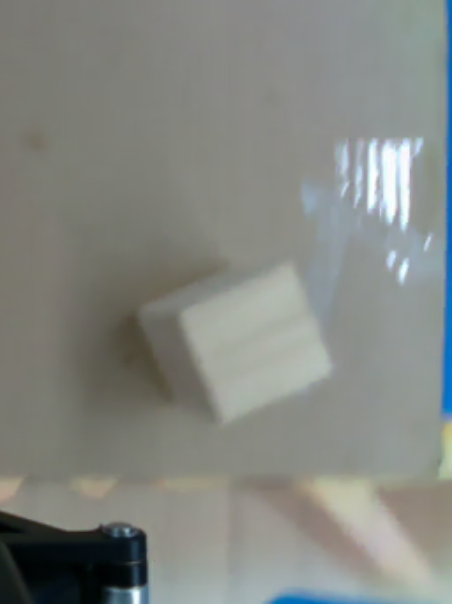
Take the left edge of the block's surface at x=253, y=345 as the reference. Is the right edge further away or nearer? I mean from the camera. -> Further away.
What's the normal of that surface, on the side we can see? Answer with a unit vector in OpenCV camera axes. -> (0.44, -0.02, -0.90)
